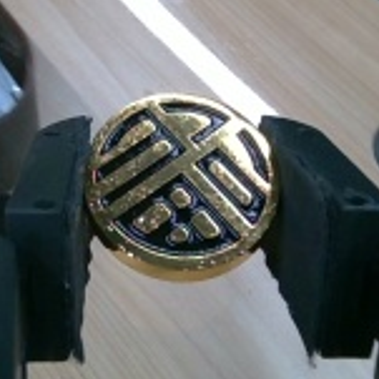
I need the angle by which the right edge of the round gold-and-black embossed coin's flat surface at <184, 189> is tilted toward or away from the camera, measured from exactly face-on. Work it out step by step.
Normal (right, down, forward): x=-0.02, y=-0.36, z=-0.93
Result: 2 degrees toward
